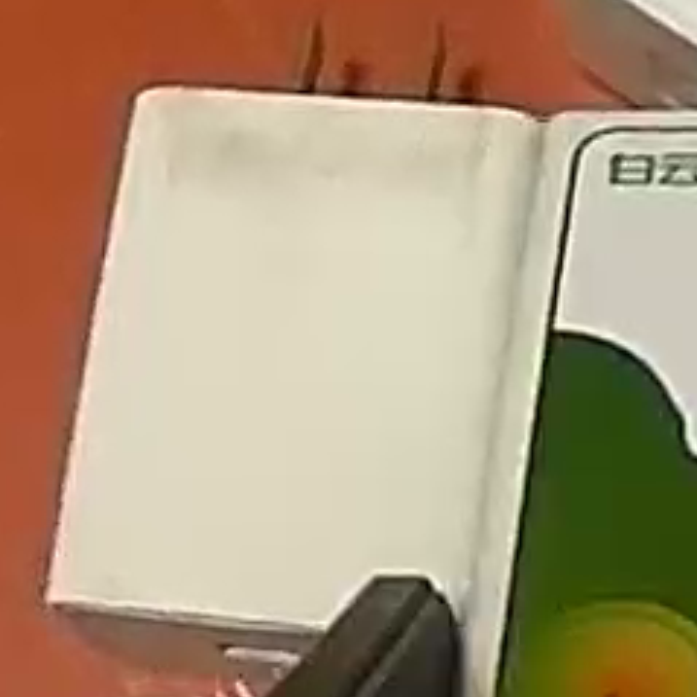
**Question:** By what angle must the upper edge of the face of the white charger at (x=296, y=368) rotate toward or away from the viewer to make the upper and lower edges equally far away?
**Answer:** turn it toward the viewer by 20 deg

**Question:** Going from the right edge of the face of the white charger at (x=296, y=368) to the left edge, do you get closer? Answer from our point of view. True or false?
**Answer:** false

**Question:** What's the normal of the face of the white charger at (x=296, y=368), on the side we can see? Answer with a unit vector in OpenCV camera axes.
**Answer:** (-0.17, -0.34, -0.92)

